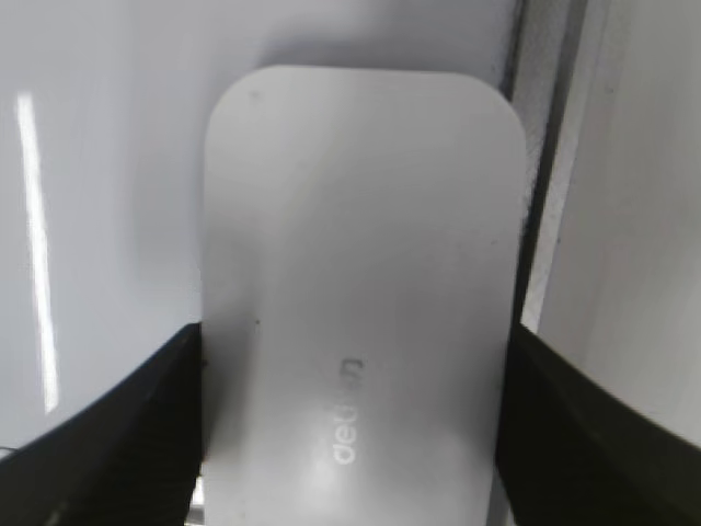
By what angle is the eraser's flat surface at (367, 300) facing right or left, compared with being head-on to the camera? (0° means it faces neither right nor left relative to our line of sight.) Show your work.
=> Normal (right, down, forward): x=-0.03, y=0.15, z=-0.99
Result: 0 degrees
